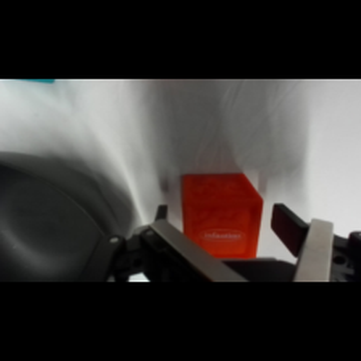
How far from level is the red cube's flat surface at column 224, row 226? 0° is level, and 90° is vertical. 2 deg.
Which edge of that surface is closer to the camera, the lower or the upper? Upper.
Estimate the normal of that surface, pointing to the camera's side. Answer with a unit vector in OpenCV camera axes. (0.02, 0.33, -0.94)
